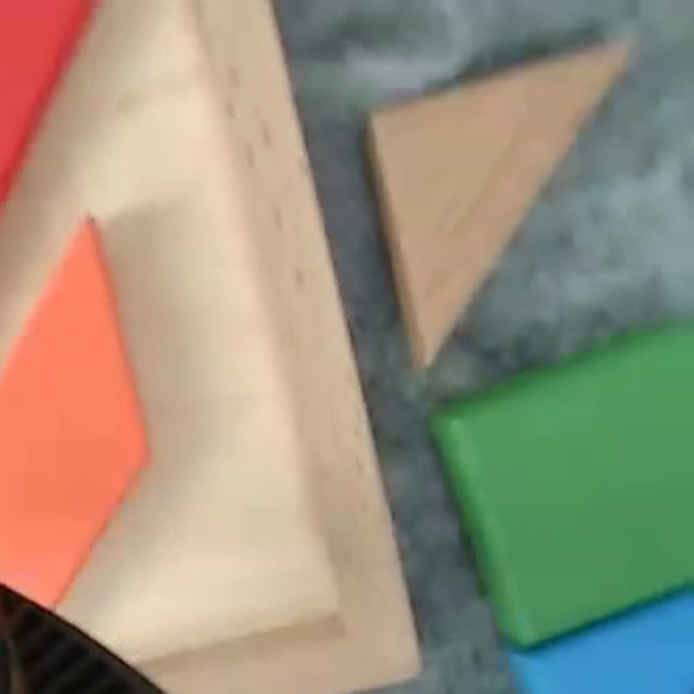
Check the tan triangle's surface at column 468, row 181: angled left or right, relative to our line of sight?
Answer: Right
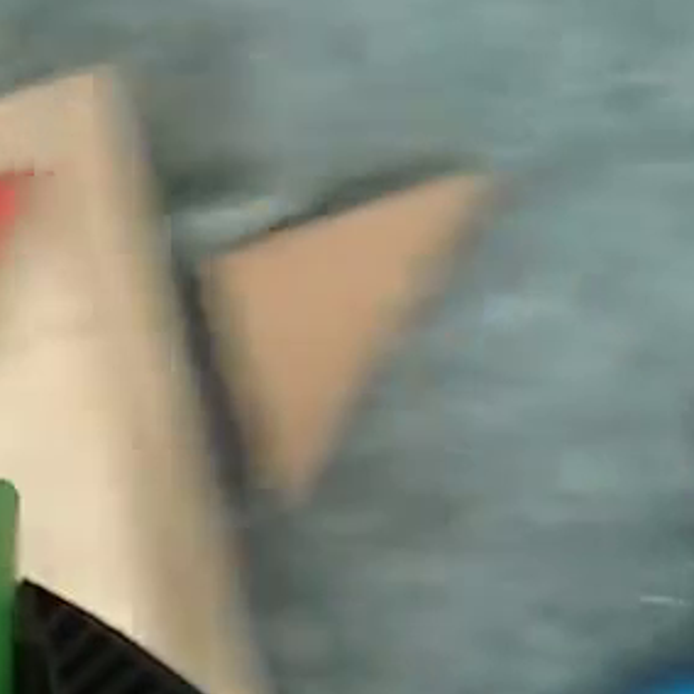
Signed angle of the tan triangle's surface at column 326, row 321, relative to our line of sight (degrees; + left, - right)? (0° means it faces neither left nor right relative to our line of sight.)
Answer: -4
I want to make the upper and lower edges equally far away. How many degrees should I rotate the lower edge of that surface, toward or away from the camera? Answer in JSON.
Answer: {"turn": "away", "degrees": 8}
